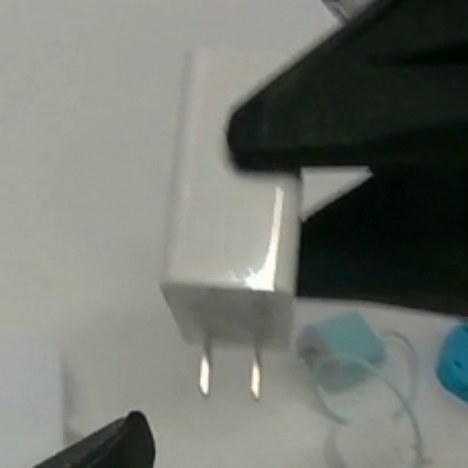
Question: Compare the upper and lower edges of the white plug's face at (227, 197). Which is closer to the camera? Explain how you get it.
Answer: Normal (right, down, forward): [-0.03, -0.31, -0.95]
Result: Lower

